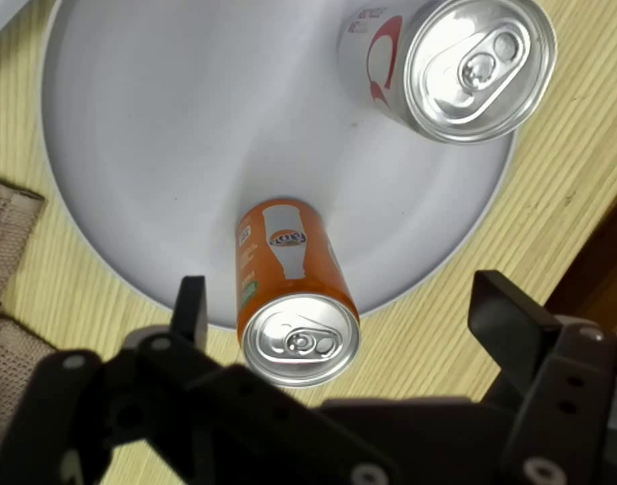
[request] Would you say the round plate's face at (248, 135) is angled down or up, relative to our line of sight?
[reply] down
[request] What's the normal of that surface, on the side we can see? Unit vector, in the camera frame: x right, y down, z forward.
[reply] [0.15, 0.42, -0.90]
